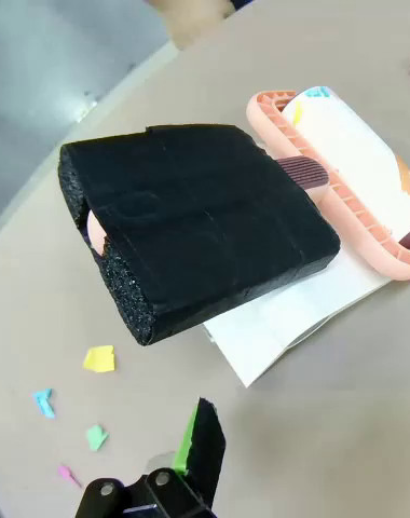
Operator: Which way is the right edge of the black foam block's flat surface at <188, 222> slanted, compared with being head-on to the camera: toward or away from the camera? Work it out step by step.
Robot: Normal (right, down, forward): x=0.30, y=-0.54, z=-0.78
Result: Away.
